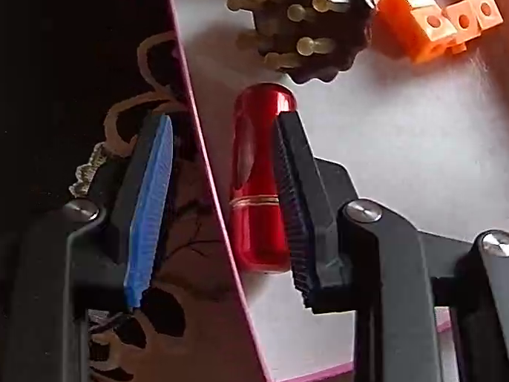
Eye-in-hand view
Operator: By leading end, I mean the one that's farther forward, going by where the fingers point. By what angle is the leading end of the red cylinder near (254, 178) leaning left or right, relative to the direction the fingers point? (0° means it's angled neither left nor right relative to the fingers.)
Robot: 0 degrees
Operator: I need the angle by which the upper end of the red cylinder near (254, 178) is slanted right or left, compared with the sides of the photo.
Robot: left by 2 degrees
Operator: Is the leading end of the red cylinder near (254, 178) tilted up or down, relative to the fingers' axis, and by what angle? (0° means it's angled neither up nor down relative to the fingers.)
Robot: up by 36 degrees
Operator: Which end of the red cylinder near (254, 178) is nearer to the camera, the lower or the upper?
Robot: the lower end
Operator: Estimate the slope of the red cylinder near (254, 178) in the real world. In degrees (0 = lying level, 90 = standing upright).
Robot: 2 degrees
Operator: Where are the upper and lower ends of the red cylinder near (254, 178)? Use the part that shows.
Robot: (251, 83) and (257, 272)
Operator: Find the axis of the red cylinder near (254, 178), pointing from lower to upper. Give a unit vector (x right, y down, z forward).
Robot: x=-0.03, y=-0.96, z=0.27
